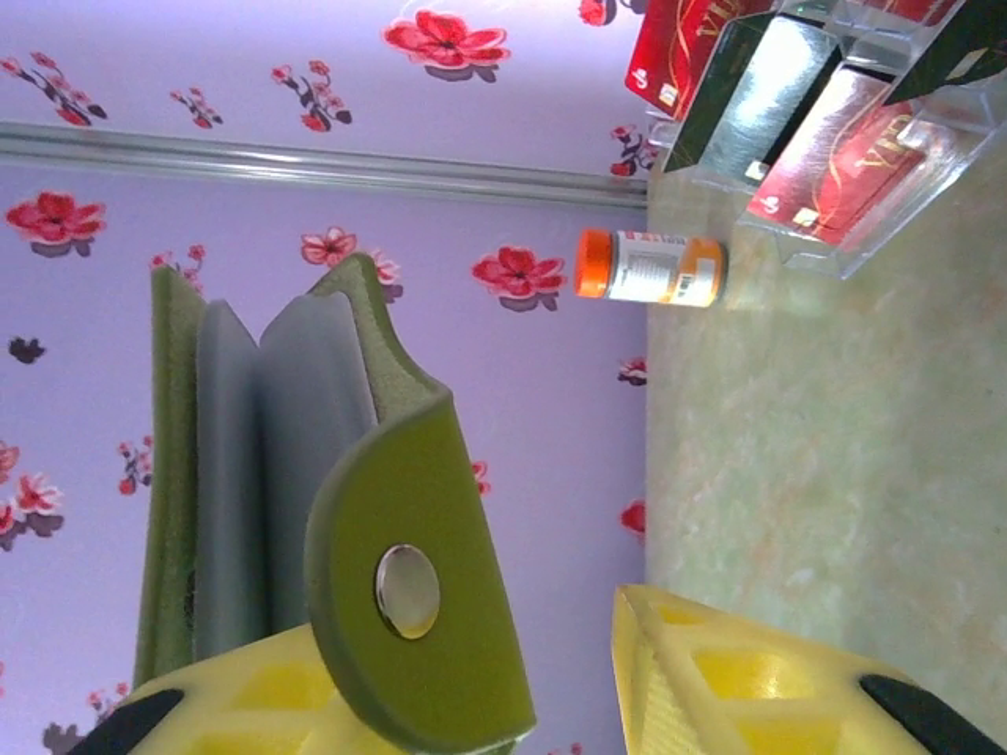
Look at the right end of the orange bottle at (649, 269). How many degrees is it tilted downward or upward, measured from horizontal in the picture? downward by 6°
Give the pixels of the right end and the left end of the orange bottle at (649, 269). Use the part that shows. (725, 277) and (576, 261)
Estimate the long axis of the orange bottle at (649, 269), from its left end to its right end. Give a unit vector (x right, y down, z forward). x=1.00, y=0.09, z=0.03
